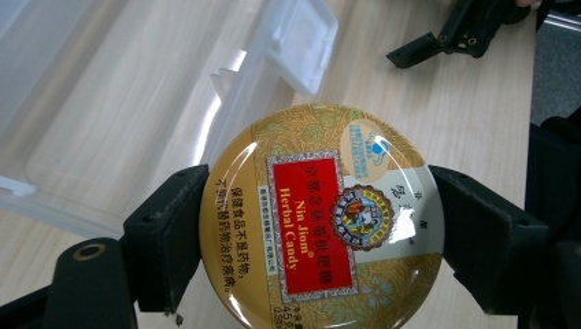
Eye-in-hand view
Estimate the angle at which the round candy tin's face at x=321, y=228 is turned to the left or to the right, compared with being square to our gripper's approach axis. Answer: to the right by 1°
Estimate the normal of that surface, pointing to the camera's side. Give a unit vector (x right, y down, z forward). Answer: [0.02, -0.12, -0.99]
